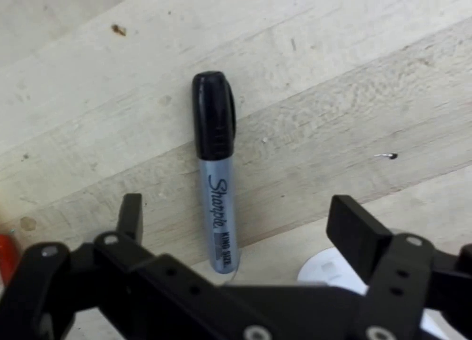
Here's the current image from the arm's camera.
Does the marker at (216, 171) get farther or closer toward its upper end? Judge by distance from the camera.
closer
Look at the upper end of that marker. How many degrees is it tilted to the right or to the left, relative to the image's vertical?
4 deg left
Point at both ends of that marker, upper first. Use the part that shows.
(210, 71) and (223, 273)
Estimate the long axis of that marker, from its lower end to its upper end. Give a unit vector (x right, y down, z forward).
(-0.04, -0.92, -0.38)
